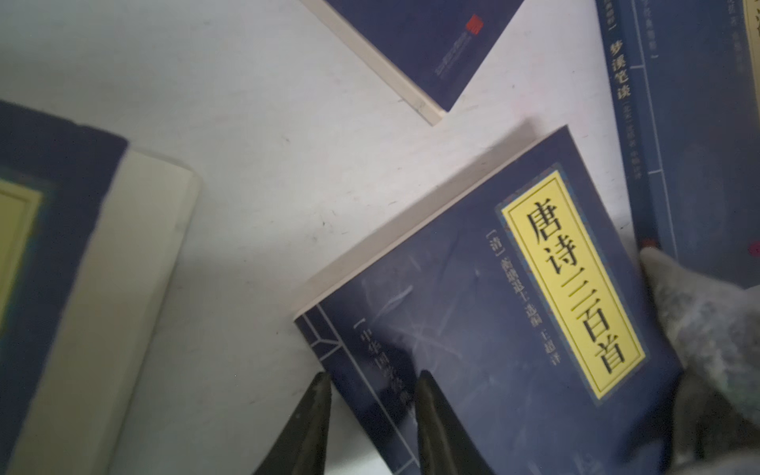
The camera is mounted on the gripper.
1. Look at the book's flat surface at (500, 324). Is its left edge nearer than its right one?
Yes
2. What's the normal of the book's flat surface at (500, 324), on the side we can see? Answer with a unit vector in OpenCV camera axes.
x=0.22, y=0.00, z=-0.98
